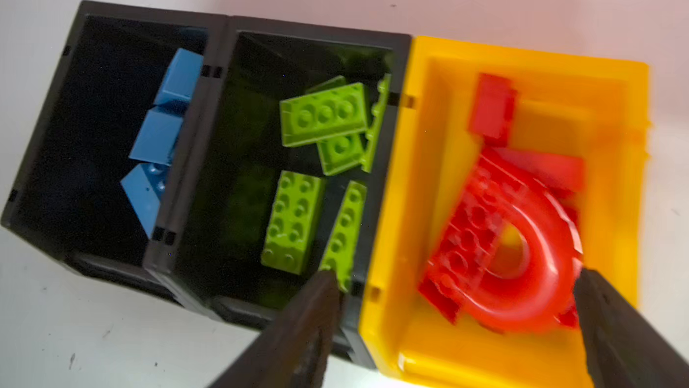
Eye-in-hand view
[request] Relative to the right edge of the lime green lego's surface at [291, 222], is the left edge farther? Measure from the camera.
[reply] Yep
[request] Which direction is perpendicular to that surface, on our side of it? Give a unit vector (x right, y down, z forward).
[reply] [-0.40, 0.06, -0.91]
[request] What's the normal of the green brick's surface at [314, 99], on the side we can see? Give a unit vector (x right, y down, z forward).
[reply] [-0.46, 0.22, -0.86]
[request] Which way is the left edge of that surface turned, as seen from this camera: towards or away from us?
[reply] Away from us
